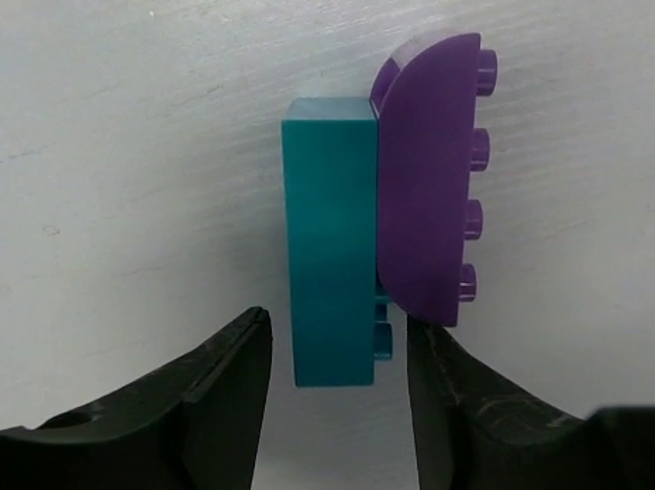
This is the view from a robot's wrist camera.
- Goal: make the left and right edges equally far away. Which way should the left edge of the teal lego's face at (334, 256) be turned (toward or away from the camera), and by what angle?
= turn it 1 degree toward the camera
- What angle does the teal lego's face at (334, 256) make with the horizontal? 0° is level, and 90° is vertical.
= 0 degrees
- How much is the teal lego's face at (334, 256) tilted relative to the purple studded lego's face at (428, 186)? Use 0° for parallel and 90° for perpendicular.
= 1 degree
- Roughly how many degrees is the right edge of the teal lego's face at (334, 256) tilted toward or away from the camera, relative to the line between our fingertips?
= 2 degrees away from the camera
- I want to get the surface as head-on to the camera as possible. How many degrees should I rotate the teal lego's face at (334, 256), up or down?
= turn it 23 degrees up
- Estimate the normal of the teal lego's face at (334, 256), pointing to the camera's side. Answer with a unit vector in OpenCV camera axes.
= x=-0.03, y=0.38, z=-0.93
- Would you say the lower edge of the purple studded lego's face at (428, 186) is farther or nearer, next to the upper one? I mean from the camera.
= farther
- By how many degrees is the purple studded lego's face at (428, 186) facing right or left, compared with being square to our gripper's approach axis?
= 1 degree right
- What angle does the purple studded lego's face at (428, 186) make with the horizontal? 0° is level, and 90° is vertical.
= 1 degree
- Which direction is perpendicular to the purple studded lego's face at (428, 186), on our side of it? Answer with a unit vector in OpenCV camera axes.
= x=-0.04, y=0.38, z=-0.93
